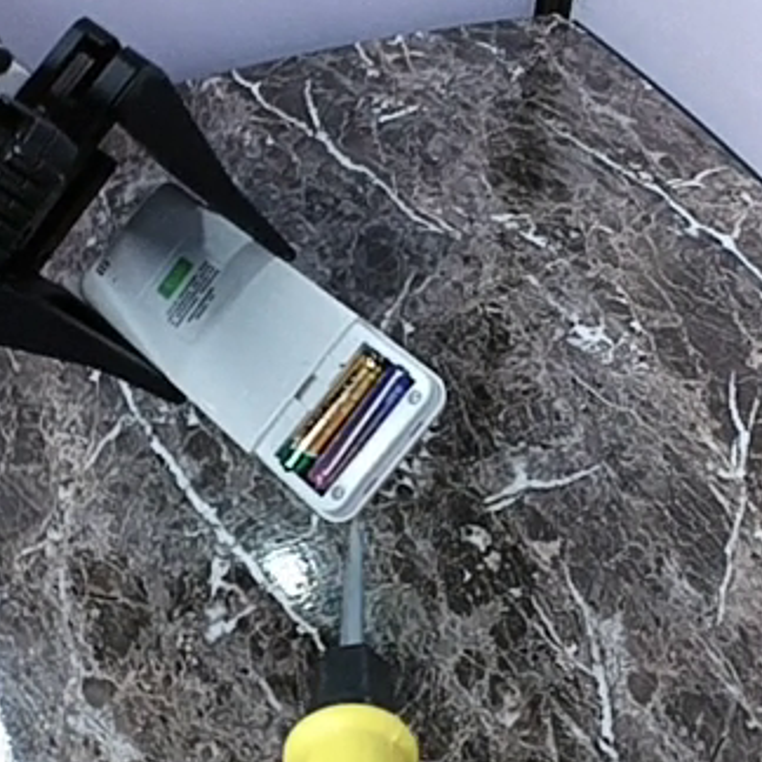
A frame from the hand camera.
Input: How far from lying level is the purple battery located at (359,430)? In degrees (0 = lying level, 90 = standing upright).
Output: 30 deg
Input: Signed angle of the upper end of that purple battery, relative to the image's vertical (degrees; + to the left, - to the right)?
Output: -38
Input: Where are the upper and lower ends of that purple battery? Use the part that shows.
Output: (405,371) and (313,488)
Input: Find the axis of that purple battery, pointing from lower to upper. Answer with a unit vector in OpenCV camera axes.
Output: (0.62, -0.79, 0.02)
